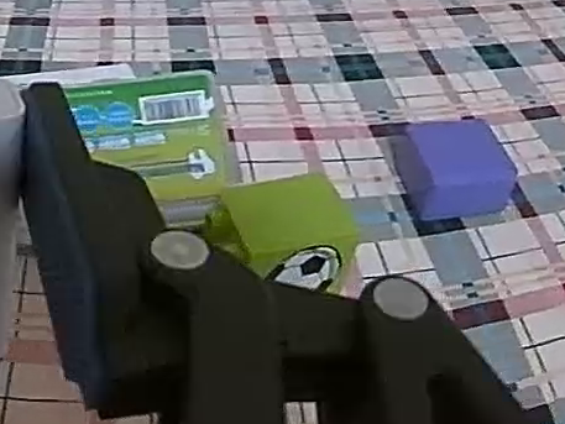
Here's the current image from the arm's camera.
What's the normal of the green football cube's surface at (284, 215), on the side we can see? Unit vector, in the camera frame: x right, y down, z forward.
[0.17, -0.76, -0.63]
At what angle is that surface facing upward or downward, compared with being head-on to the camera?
50 degrees upward
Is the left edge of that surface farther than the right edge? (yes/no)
no
